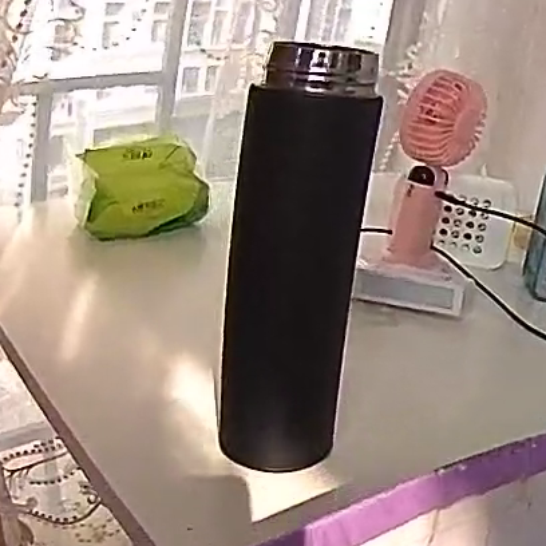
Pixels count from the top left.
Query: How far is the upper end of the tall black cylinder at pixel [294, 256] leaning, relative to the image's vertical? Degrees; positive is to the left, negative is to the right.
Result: -7
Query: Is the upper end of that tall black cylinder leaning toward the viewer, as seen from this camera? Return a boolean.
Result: true
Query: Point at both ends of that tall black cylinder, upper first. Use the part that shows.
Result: [329, 45] and [273, 471]
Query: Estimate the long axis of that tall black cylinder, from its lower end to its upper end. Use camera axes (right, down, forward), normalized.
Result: x=0.09, y=-0.95, z=-0.31
